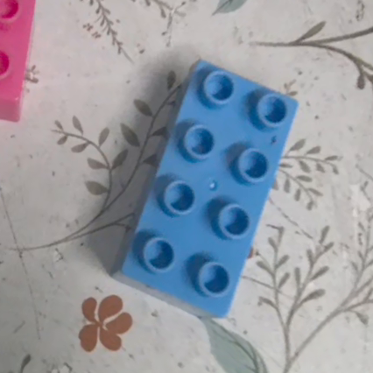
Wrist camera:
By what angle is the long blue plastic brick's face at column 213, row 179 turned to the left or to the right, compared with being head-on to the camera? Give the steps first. Normal (right, down, forward): x=0.28, y=-0.23, z=-0.93
Result: to the right by 19 deg
